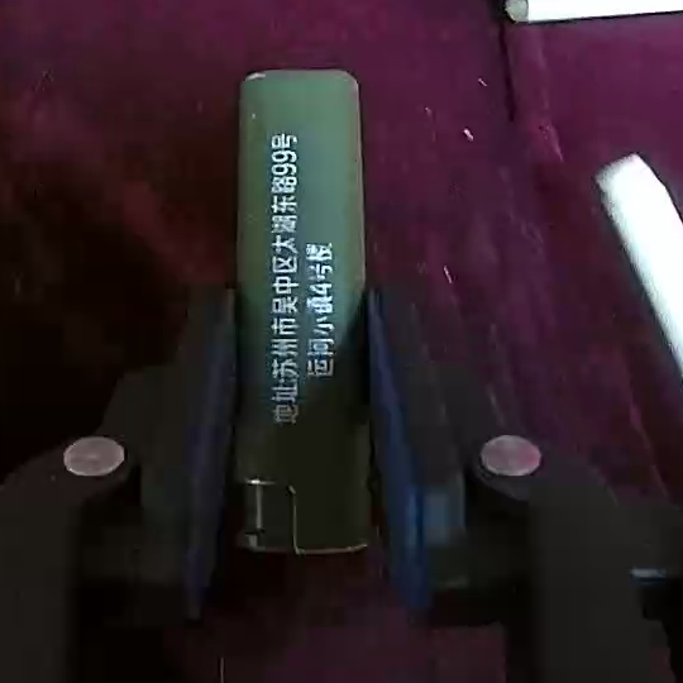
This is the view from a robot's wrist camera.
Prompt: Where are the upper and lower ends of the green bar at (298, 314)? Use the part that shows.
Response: (293, 69) and (304, 556)

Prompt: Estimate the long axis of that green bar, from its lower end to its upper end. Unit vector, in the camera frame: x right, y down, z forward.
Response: (-0.04, -0.99, 0.14)

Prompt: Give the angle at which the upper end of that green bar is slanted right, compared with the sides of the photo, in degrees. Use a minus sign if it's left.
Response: -1

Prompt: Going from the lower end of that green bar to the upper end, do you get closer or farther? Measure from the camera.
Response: farther

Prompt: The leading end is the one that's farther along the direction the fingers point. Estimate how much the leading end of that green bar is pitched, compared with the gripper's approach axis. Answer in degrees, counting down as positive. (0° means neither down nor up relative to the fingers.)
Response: -48

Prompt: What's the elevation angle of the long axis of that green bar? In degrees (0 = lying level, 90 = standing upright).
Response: 0°

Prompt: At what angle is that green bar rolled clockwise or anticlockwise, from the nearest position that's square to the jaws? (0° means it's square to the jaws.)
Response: anticlockwise by 2°

